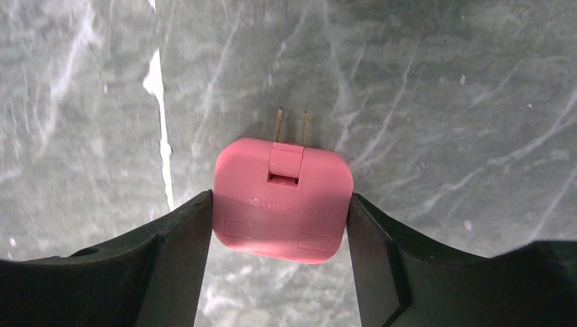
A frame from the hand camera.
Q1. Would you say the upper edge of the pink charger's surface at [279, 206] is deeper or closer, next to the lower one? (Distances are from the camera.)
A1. Closer.

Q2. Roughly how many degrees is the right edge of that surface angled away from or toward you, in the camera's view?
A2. 6° toward me.

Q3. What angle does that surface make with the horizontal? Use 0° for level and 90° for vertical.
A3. 3°.

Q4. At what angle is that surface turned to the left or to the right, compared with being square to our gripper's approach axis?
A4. 3° to the left.

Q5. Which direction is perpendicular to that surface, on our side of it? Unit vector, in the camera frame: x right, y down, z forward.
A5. x=-0.07, y=0.21, z=-0.97

